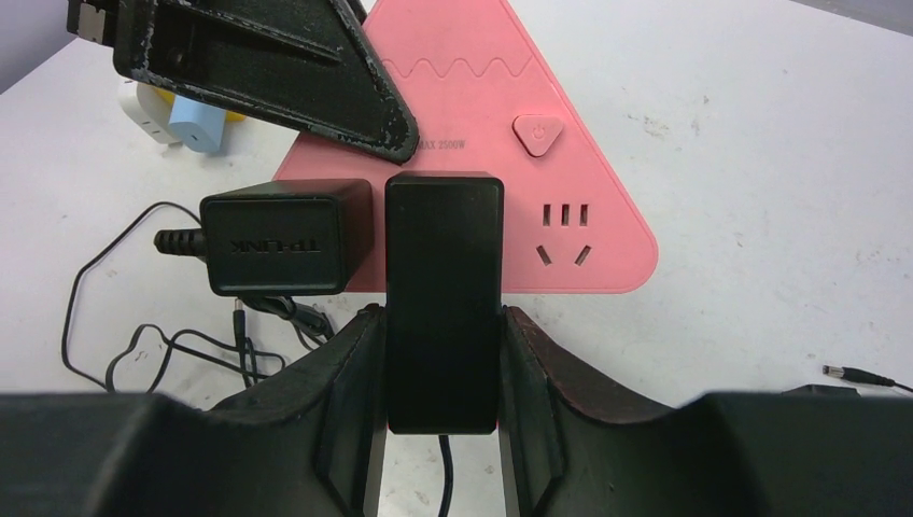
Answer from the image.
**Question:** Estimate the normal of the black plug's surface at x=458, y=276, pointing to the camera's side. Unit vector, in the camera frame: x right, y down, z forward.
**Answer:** [0.05, 0.14, -0.99]

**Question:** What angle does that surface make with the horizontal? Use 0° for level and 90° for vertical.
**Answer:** 35°

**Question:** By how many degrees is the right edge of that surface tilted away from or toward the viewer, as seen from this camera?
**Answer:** Away by 3°

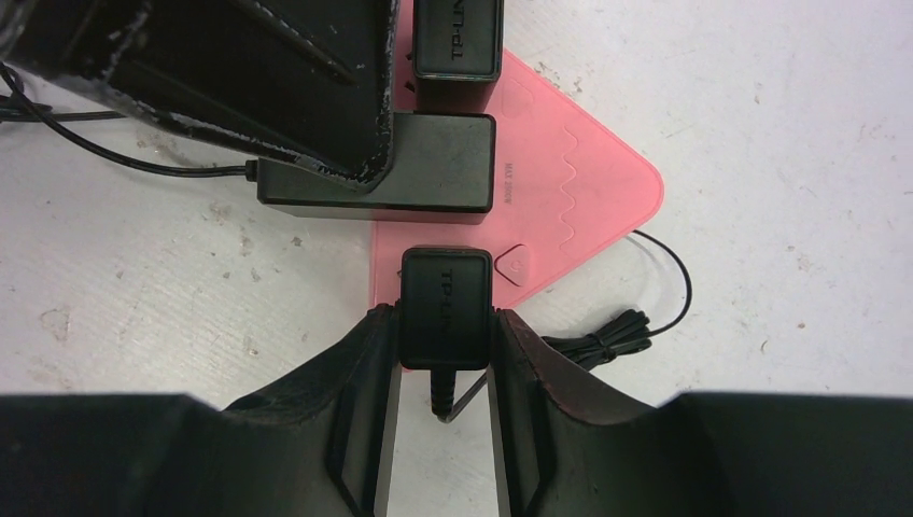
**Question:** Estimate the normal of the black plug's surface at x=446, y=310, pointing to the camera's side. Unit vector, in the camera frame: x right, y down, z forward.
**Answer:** [0.07, -0.01, -1.00]

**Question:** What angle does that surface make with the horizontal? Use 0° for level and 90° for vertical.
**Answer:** 11°

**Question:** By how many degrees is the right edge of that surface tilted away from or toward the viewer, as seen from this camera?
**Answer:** Away by 3°

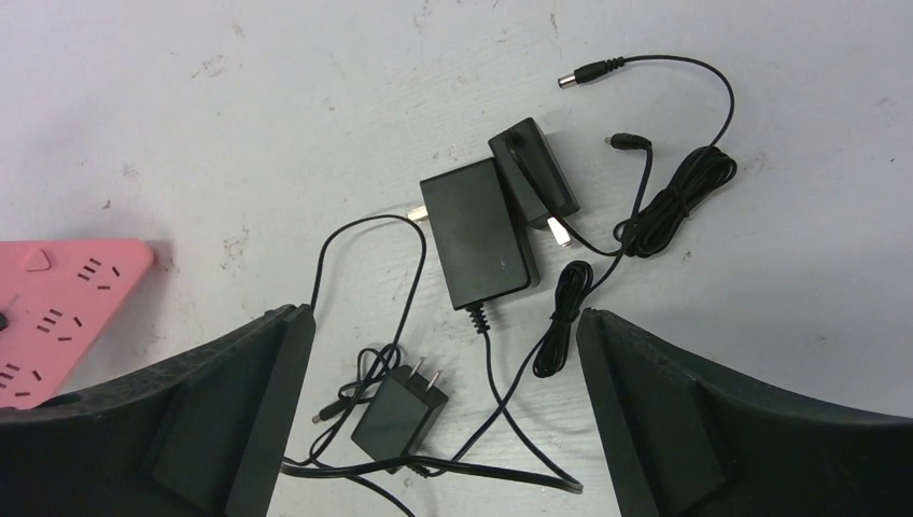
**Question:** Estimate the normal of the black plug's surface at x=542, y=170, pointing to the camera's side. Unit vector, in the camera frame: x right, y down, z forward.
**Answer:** [-0.32, -0.04, -0.95]

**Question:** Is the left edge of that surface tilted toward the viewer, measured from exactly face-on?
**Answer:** No

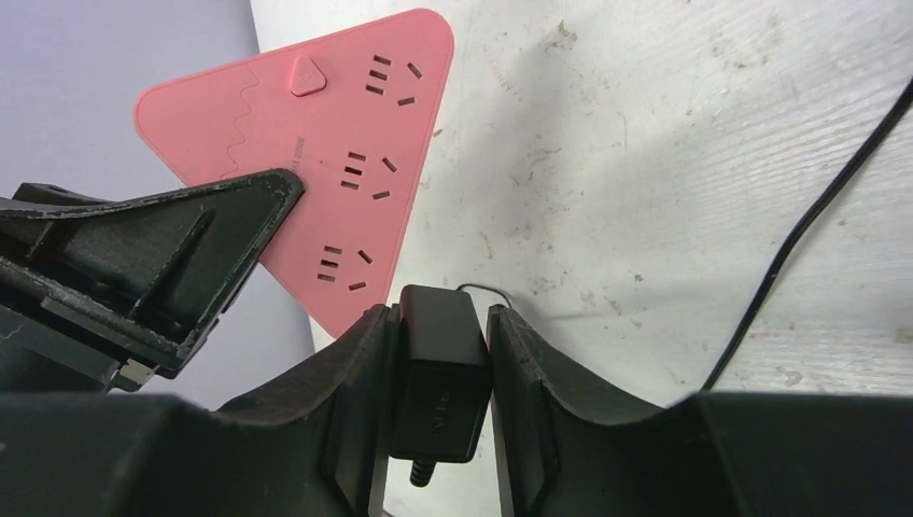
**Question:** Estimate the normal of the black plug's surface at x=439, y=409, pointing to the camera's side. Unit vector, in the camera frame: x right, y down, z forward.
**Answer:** [0.12, 0.32, -0.94]

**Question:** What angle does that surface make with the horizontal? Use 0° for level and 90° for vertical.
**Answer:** 61°

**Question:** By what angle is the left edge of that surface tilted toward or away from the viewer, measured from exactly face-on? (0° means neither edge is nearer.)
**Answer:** Toward by 6°

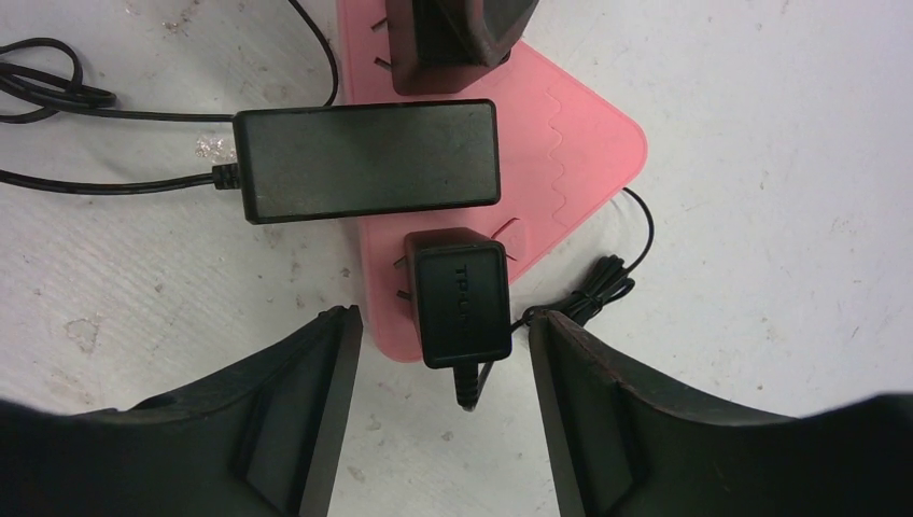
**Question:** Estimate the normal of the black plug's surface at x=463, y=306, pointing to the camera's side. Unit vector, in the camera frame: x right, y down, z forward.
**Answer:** [0.19, 0.09, -0.98]

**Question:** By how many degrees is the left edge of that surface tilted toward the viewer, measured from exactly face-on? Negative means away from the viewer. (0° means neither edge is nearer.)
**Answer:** 12

